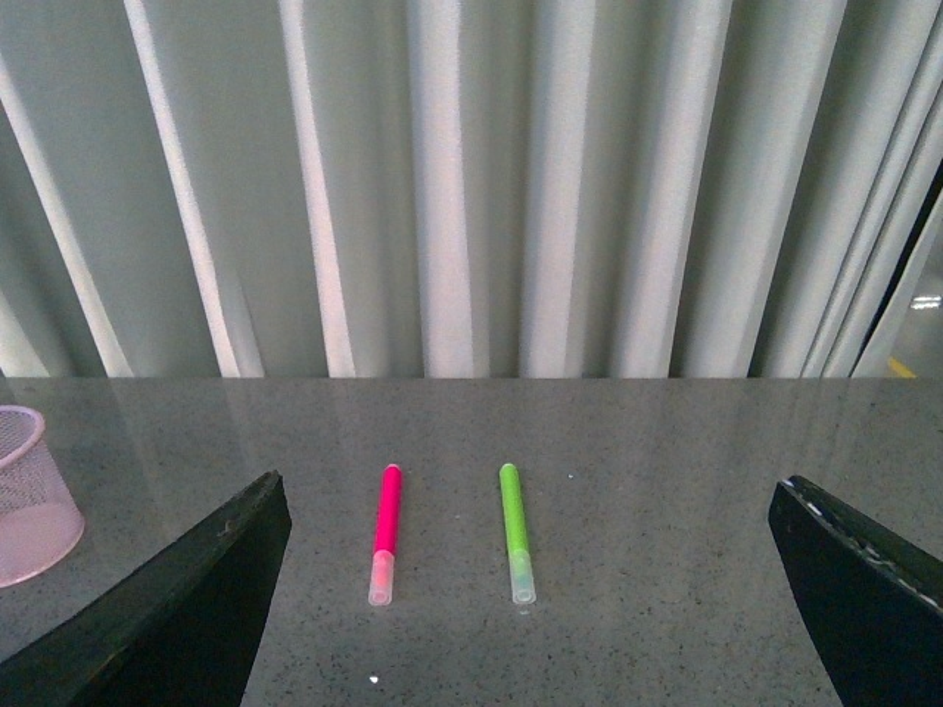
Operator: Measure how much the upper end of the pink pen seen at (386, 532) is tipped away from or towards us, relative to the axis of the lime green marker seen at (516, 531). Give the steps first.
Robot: Ends: upper (393, 464); lower (379, 605)
Axis, lower to upper (right, down, forward): x=-0.04, y=-0.50, z=0.87
Other ends: upper (507, 464); lower (524, 603)
Other axis, lower to upper: x=-0.03, y=-0.49, z=0.87
Result: 0°
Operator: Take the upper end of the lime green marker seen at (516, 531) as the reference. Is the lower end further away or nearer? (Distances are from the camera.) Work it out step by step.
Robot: Ends: lower (524, 603); upper (507, 464)
Axis, upper to lower (right, down, forward): x=0.03, y=0.49, z=-0.87
Result: nearer
